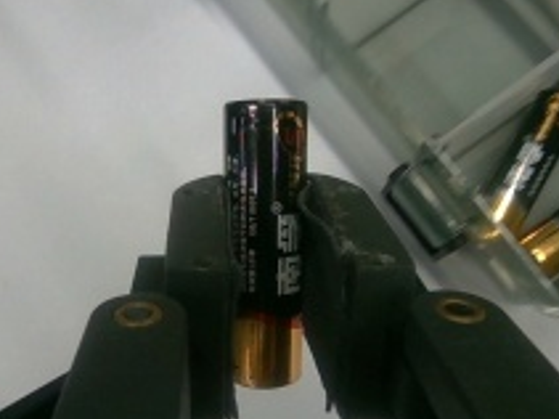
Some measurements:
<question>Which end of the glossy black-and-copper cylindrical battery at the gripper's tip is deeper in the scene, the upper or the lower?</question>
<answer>lower</answer>
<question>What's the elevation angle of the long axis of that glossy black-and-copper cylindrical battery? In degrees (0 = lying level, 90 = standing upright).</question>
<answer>18°</answer>
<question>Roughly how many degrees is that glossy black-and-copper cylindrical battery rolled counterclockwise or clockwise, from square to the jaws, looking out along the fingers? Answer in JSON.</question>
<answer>{"direction": "counterclockwise", "degrees": 2}</answer>
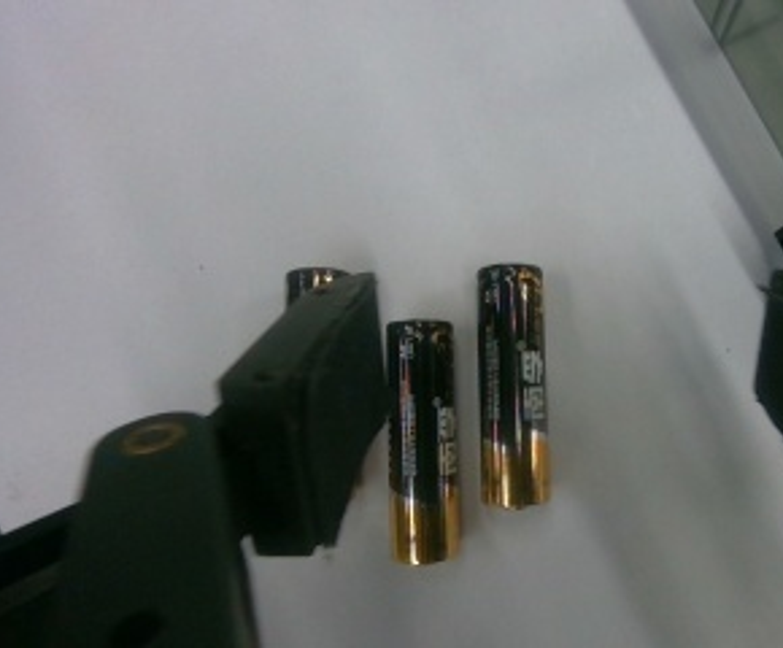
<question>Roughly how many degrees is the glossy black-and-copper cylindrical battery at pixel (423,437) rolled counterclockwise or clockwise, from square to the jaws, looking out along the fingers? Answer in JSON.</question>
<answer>{"direction": "counterclockwise", "degrees": 3}</answer>
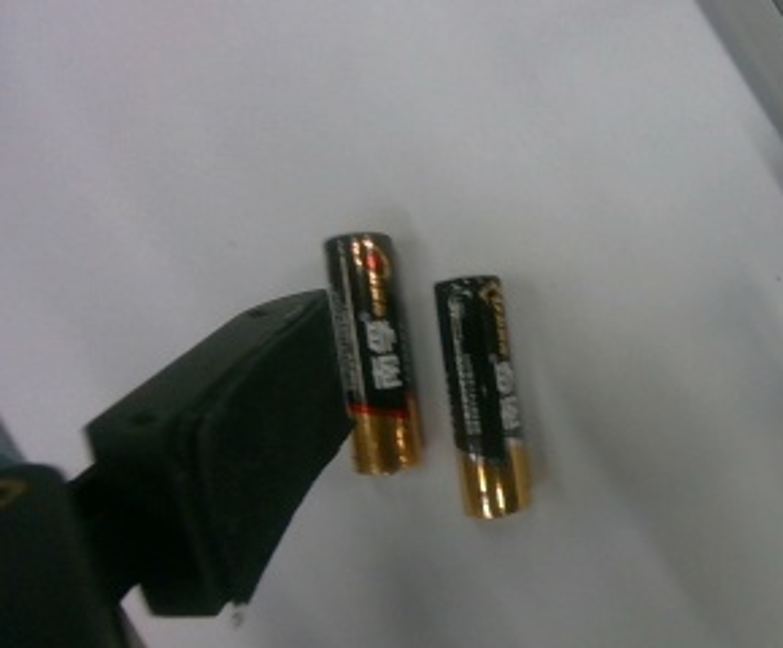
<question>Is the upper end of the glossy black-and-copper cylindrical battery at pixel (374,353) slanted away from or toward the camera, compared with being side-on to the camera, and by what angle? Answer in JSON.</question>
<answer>{"direction": "away", "degrees": 2}</answer>
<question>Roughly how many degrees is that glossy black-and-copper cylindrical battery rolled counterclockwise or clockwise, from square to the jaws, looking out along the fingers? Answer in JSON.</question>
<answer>{"direction": "counterclockwise", "degrees": 11}</answer>
